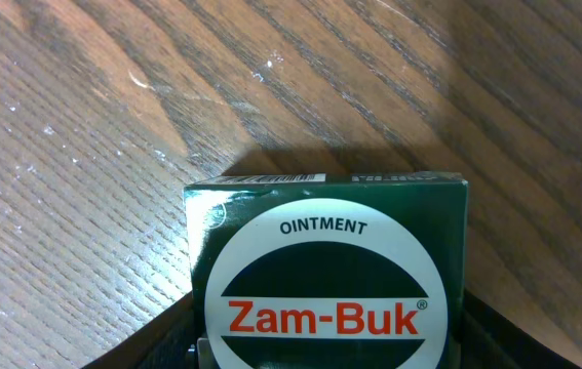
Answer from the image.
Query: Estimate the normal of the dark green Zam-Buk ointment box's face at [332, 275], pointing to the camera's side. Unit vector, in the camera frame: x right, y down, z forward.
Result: (-0.15, 0.09, -0.98)
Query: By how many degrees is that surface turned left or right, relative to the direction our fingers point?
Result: Left by 4°
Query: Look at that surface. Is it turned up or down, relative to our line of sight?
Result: Down
